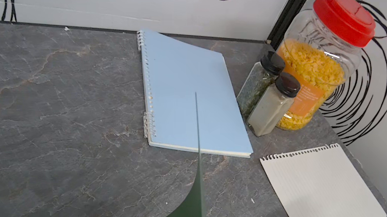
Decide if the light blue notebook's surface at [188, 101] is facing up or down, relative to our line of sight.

Up

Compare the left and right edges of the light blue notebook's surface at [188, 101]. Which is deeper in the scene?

The right edge

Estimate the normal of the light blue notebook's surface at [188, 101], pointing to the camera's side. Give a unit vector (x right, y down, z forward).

x=0.35, y=-0.69, z=-0.63

